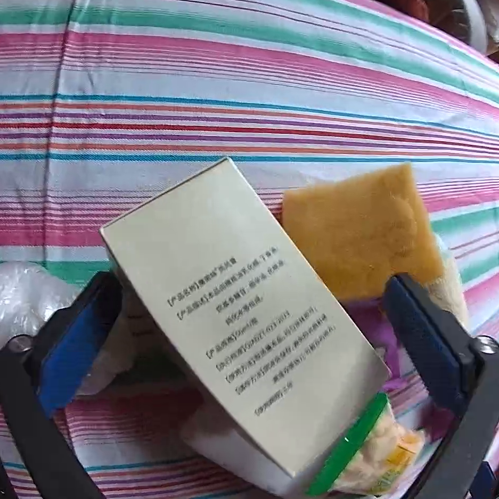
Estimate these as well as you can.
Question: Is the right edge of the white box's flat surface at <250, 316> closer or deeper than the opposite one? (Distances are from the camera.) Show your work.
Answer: Normal (right, down, forward): (0.36, -0.20, -0.91)
Result: deeper

